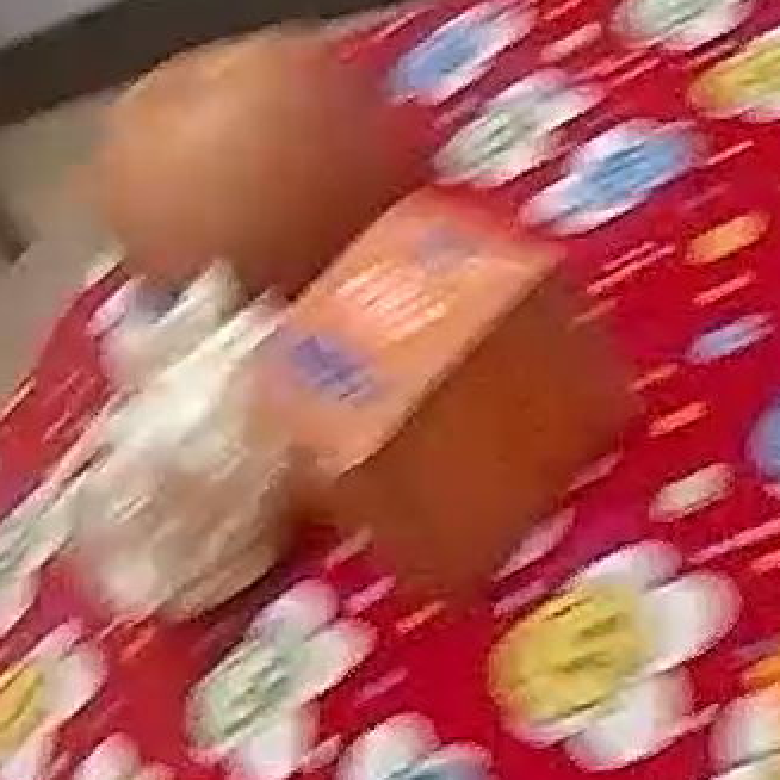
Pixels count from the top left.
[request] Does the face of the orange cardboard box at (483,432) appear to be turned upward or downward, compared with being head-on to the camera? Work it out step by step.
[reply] Normal (right, down, forward): x=0.56, y=0.34, z=-0.76
Result: downward
